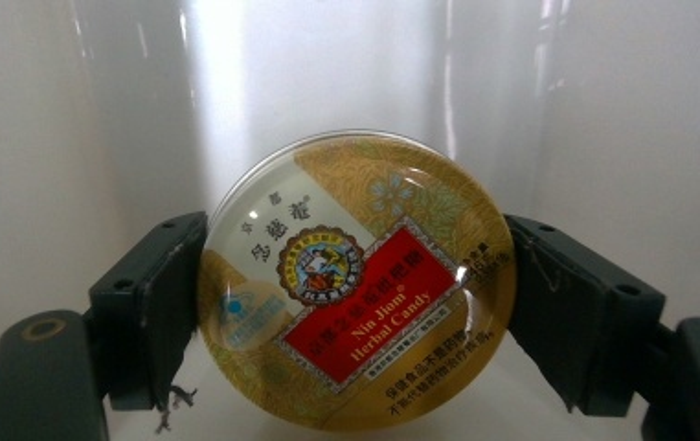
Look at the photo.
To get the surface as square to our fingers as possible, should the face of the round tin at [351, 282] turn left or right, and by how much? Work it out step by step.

Normal (right, down, forward): x=0.12, y=0.23, z=-0.97
Fingers: x=-0.10, y=-0.31, z=0.95
Result: turn it 1 degree left

